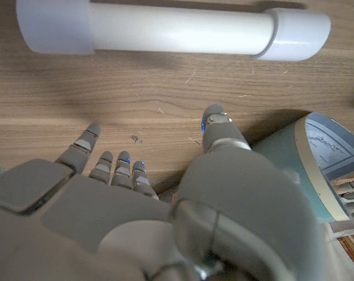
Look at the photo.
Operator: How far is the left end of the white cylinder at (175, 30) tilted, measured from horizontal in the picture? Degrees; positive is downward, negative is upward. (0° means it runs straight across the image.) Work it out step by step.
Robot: Ends: left (90, 27); right (272, 34)
Result: -2
